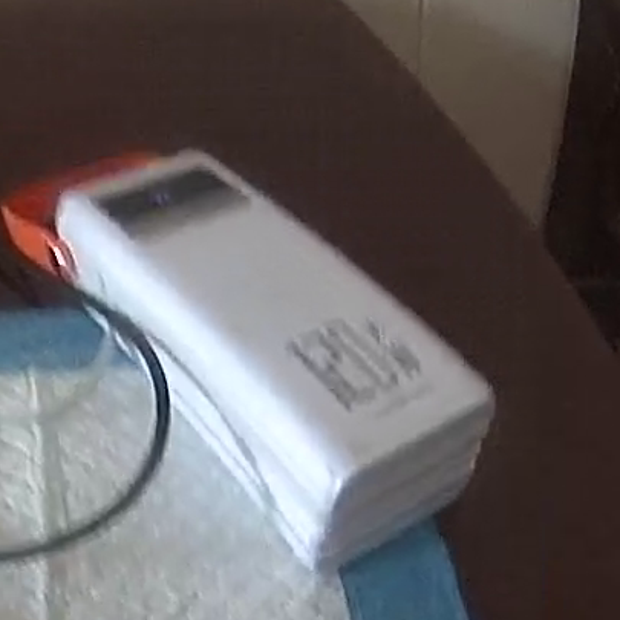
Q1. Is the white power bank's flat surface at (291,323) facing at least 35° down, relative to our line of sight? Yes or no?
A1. no

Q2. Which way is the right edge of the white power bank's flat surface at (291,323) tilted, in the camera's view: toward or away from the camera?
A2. away from the camera

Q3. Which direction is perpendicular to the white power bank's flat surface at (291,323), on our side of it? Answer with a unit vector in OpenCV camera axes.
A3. (0.12, -0.79, -0.61)

